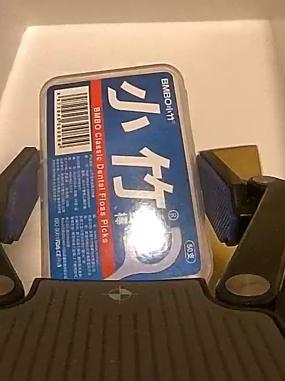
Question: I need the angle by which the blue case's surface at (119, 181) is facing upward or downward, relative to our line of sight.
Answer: Upward by 19 degrees

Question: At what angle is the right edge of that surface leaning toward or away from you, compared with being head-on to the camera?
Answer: Toward me by 6 degrees

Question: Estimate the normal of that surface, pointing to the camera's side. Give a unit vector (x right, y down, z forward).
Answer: x=-0.05, y=-0.30, z=-0.95

